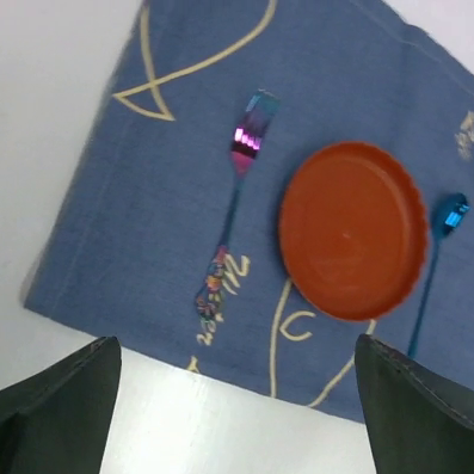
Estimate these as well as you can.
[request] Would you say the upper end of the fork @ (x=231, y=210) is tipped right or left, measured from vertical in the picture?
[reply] Right.
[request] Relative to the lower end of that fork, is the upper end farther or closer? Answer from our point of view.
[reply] Farther.
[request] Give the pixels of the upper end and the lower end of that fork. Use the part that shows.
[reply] (x=261, y=89) and (x=203, y=323)
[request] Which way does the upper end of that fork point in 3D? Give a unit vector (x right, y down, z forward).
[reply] x=0.23, y=-0.96, z=0.17
